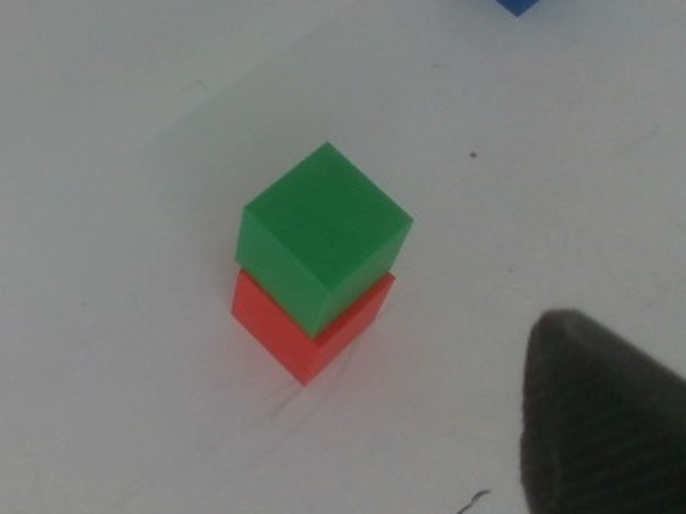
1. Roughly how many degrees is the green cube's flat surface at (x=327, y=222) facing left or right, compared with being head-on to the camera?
7 deg right
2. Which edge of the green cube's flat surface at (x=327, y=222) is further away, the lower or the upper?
the upper edge
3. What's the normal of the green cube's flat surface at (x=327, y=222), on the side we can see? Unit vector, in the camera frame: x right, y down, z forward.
x=0.12, y=-0.28, z=-0.95
